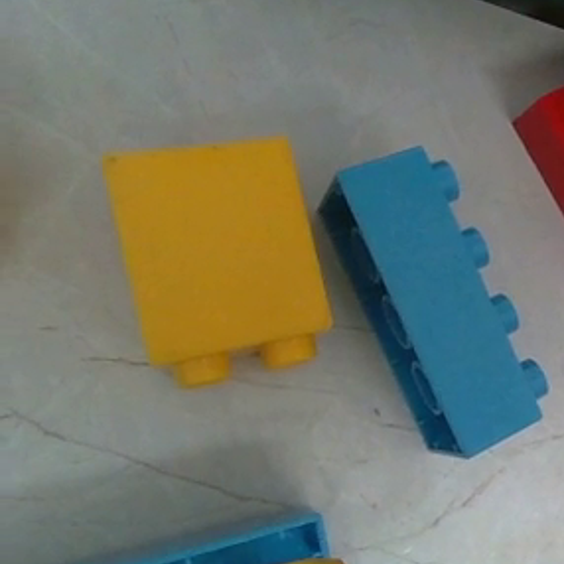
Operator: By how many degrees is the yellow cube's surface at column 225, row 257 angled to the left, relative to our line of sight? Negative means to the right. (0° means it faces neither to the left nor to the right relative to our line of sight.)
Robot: -1
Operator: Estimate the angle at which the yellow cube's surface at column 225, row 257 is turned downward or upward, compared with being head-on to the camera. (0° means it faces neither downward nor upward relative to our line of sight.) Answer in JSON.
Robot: {"direction": "up", "degrees": 10}
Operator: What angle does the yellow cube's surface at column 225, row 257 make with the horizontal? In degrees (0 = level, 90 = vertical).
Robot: 0°
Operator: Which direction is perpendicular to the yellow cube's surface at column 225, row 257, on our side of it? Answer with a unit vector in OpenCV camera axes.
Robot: x=0.07, y=-0.14, z=-0.99
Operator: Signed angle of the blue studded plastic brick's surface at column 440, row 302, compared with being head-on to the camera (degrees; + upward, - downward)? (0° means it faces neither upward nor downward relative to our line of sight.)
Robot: 7
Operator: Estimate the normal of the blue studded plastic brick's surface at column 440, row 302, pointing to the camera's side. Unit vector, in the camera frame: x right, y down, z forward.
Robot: x=0.07, y=-0.14, z=-0.99
